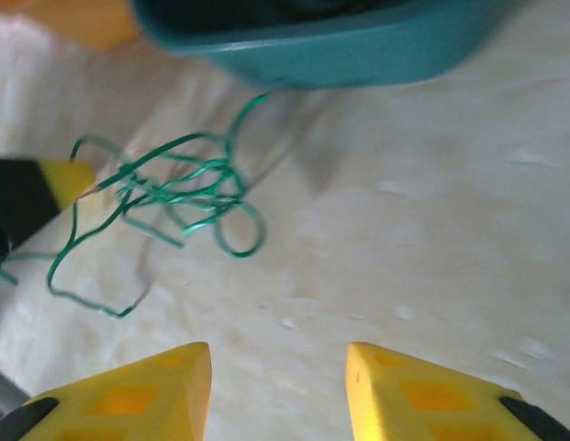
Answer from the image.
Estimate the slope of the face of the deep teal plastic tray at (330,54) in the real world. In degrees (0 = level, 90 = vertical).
78 deg

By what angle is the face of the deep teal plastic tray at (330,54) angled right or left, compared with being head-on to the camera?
3 deg left

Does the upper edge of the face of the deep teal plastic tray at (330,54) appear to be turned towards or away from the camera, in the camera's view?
towards

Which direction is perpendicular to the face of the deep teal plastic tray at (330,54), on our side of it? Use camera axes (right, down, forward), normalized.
(-0.03, 0.99, 0.12)

